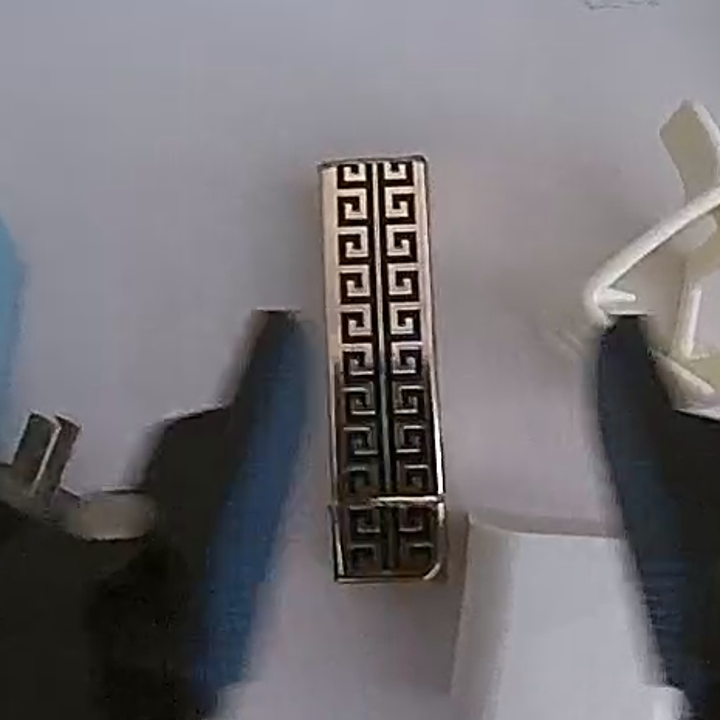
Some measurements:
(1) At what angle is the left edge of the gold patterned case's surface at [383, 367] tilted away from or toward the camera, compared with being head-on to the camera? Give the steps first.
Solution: Normal (right, down, forward): x=-0.06, y=-0.04, z=-1.00
Result: 2° away
